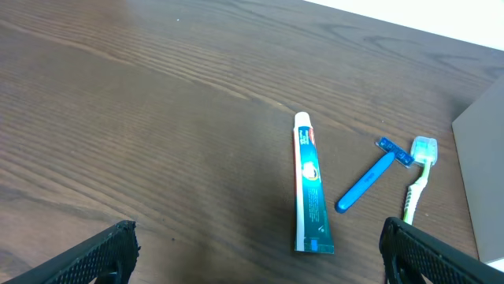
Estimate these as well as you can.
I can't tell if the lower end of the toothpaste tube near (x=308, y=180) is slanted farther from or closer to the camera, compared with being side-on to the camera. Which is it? closer
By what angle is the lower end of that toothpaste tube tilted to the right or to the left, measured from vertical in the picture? 5 deg right
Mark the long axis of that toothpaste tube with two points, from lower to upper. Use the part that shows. (x=314, y=254) and (x=302, y=112)
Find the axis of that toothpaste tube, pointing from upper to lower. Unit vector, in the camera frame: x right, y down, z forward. (-0.04, 0.83, -0.55)
